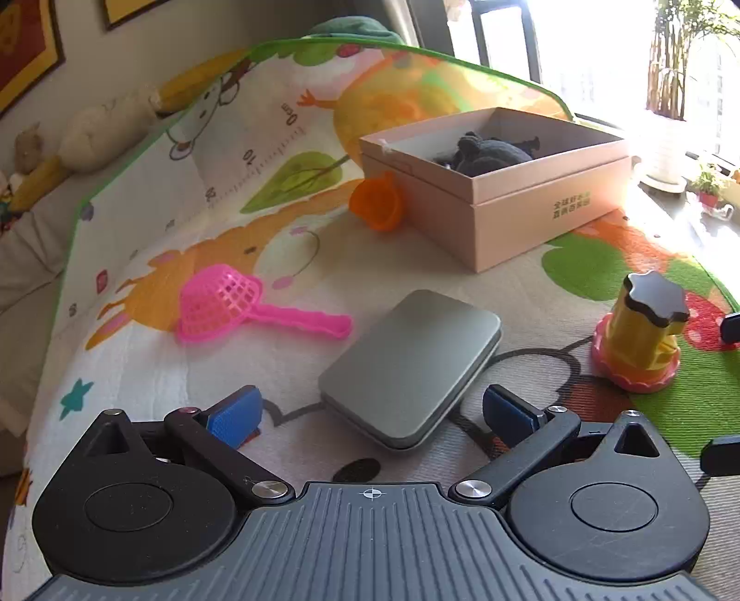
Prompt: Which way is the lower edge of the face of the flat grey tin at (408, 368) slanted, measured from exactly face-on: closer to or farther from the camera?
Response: closer

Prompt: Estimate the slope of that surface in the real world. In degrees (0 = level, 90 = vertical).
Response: 2 deg

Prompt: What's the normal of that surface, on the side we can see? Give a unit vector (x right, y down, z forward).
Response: x=-0.17, y=-0.76, z=-0.63

